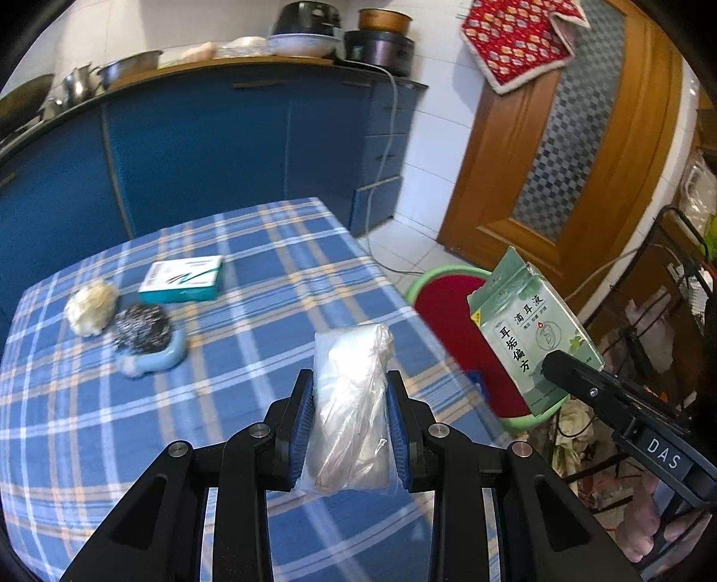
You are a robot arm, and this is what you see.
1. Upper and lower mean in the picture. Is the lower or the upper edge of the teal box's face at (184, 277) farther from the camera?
The upper edge.
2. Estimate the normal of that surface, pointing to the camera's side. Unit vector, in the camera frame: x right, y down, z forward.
[0.11, -0.70, -0.70]
